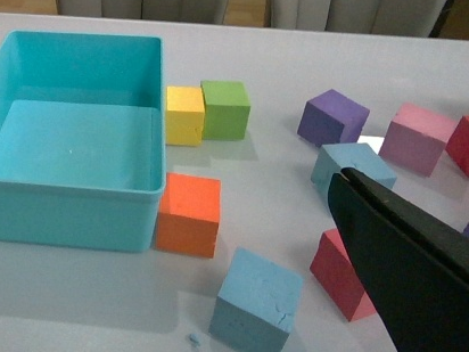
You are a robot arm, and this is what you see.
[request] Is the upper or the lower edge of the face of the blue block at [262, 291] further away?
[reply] Upper.
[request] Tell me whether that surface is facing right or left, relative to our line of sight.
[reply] Right.
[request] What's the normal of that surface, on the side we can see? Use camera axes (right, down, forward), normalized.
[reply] [0.18, -0.70, -0.69]
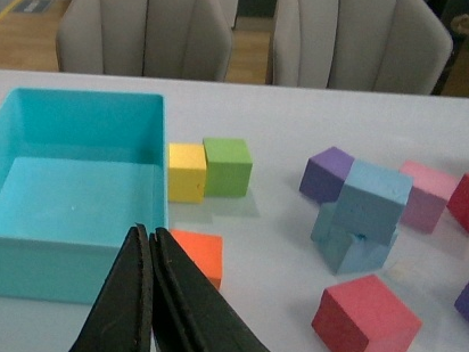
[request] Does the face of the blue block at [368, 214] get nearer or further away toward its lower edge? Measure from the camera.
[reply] Further away.
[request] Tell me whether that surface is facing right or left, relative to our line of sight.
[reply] Left.
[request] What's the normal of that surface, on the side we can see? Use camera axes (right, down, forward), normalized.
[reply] [-0.38, 0.49, -0.79]
